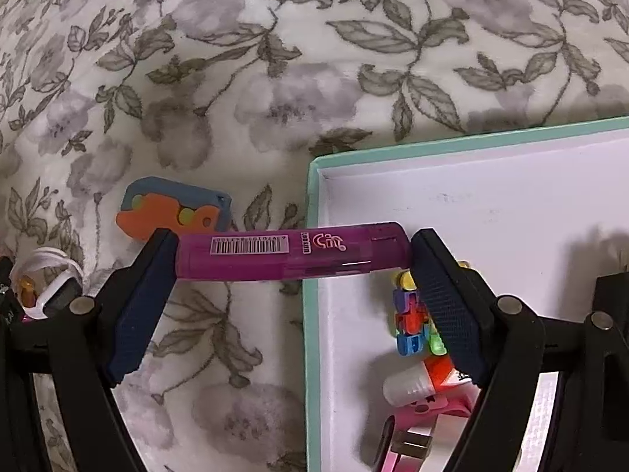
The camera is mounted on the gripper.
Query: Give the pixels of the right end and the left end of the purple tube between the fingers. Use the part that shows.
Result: column 409, row 242 and column 176, row 259
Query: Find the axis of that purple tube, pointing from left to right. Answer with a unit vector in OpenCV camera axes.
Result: (0.99, -0.08, 0.12)
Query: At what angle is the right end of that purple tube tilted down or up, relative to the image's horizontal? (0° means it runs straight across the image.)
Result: up by 4 deg
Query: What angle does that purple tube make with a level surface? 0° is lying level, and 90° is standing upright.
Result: 17 deg
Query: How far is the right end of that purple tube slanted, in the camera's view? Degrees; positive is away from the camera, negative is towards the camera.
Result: 4
